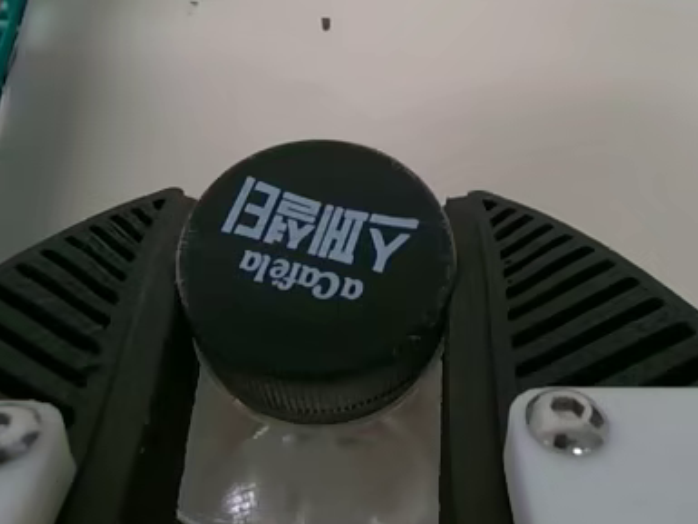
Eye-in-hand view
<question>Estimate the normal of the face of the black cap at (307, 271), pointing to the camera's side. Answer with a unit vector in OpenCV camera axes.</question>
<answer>(-0.02, -0.48, -0.88)</answer>
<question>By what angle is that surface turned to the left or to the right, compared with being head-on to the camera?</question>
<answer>5 degrees to the left</answer>
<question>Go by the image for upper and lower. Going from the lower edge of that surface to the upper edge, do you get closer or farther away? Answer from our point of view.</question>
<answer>farther away</answer>
